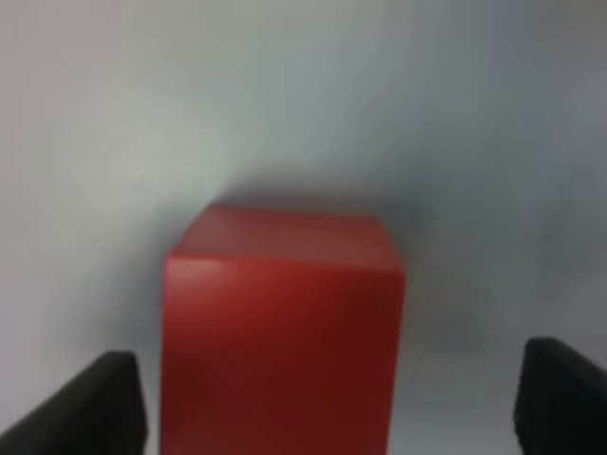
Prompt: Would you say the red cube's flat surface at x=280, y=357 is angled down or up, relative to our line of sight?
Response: Down.

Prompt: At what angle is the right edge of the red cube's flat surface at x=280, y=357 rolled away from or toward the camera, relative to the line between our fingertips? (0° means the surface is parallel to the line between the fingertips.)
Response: 1° away.

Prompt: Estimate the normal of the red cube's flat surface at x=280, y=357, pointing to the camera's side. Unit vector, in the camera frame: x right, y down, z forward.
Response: [0.03, 0.20, -0.98]

